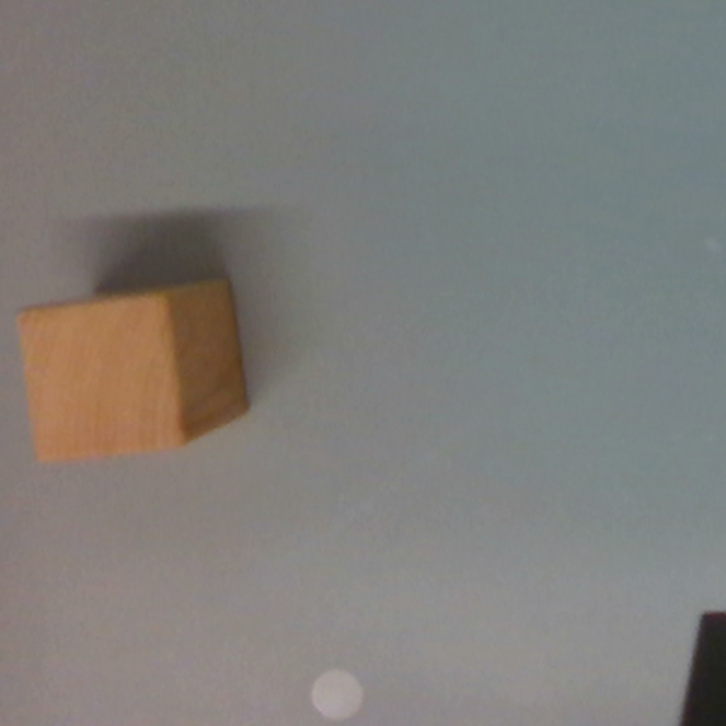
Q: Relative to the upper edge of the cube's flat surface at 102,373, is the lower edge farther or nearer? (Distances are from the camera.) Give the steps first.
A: Normal (right, down, forward): x=-0.34, y=0.15, z=-0.93
Result: Farther
